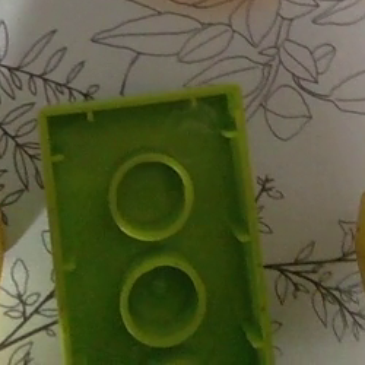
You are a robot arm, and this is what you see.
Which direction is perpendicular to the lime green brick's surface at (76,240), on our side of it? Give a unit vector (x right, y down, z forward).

[0.15, 0.21, -0.97]

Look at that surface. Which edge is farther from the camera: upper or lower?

lower

